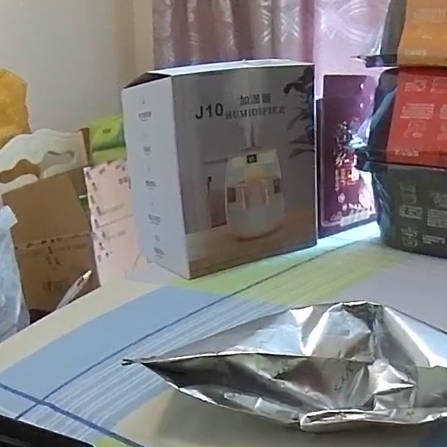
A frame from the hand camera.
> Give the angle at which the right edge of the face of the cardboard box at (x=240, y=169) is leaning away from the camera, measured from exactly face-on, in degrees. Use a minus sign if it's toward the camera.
28
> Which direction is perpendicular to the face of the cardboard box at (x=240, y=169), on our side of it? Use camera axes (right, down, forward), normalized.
x=0.44, y=0.15, z=-0.88
